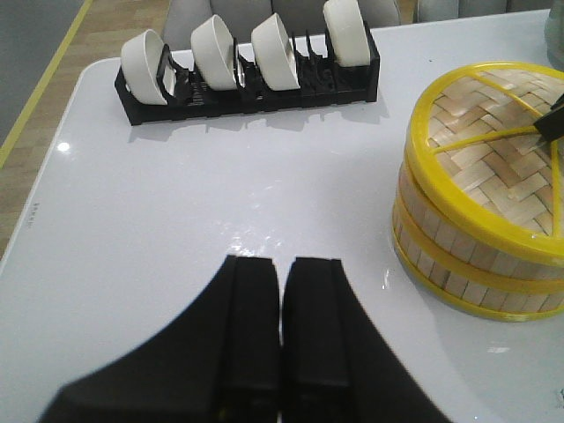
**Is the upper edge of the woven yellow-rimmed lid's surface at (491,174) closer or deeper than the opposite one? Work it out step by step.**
Normal (right, down, forward): x=-0.22, y=-0.53, z=-0.82
Result: deeper

